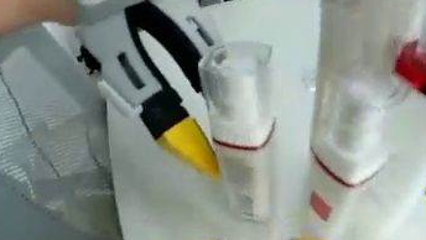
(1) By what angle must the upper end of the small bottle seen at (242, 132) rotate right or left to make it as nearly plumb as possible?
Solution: turn it left by 1 degree
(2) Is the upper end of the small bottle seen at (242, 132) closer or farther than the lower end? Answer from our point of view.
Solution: closer
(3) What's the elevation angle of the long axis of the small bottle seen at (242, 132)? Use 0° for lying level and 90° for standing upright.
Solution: 84 degrees
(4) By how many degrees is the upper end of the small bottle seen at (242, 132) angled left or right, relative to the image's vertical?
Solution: left by 7 degrees
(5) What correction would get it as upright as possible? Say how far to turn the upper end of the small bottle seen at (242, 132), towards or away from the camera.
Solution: turn it towards the camera by 6 degrees
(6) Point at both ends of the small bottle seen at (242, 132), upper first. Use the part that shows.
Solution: (233, 42) and (253, 222)
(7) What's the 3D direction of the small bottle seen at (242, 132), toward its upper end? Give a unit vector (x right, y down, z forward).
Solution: [-0.15, -0.83, -0.54]
